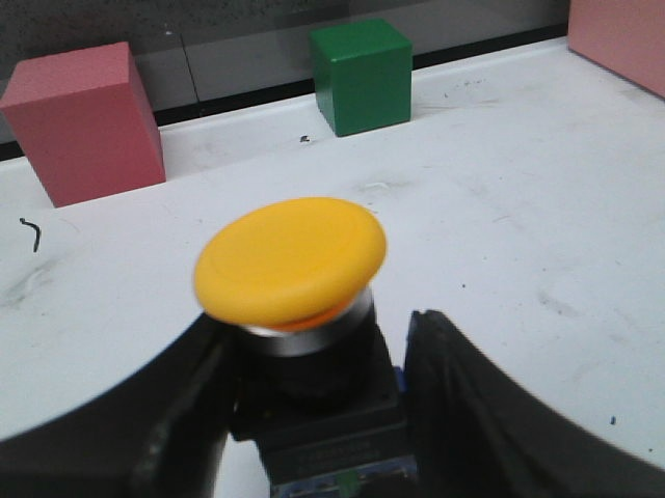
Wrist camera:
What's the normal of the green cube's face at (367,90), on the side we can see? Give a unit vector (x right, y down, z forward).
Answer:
[0.25, 0.64, -0.73]
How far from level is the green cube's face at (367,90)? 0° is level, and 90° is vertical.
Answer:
90°
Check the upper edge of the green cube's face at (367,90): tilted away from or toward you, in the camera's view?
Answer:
toward me
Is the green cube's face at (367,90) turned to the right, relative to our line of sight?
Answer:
yes
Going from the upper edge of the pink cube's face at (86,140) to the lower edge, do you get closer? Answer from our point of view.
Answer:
no
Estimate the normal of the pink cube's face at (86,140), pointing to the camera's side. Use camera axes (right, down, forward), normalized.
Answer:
[0.30, 0.63, -0.71]
